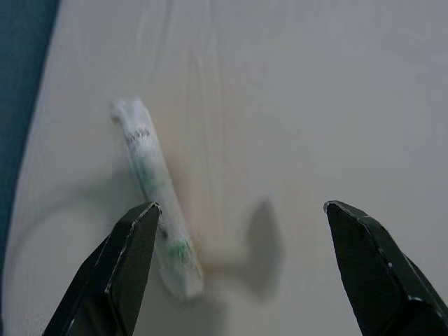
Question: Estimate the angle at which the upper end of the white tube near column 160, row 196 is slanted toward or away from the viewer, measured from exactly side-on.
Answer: away by 19 degrees

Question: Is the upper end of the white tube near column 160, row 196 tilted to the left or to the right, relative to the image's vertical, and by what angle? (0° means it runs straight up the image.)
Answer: left by 17 degrees

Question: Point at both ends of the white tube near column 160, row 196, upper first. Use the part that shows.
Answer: column 130, row 96 and column 192, row 297

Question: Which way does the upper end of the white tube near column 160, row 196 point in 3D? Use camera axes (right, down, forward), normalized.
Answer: (-0.35, -0.88, 0.31)

